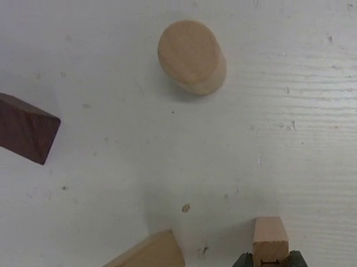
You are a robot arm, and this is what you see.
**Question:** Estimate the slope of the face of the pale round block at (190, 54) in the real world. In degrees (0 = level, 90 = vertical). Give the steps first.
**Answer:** Normal (right, down, forward): x=-0.23, y=-0.06, z=-0.97
Up: x=-0.25, y=-0.06, z=-0.97
Result: 1 deg.

